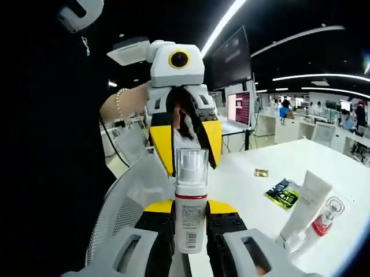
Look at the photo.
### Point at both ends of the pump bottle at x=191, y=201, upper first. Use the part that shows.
x=194, y=147 and x=188, y=253

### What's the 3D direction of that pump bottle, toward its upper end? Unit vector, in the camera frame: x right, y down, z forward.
[0.06, -0.99, 0.11]

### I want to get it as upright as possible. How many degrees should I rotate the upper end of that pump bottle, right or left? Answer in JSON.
{"turn": "left", "degrees": 12}

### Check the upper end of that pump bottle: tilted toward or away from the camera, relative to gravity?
Away

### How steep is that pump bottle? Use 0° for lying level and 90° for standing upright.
68°

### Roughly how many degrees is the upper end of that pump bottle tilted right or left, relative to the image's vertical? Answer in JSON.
{"direction": "right", "degrees": 3}

